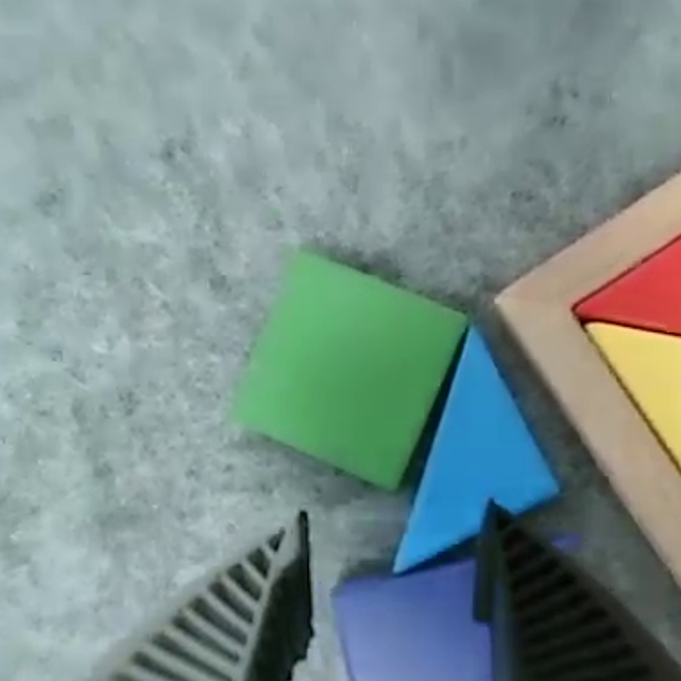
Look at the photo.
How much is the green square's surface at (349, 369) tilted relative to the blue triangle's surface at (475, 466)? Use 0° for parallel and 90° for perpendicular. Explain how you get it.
Normal (right, down, forward): x=-0.18, y=-0.10, z=-0.98
Other normal: x=-0.18, y=-0.12, z=-0.98
Result: 1 degree
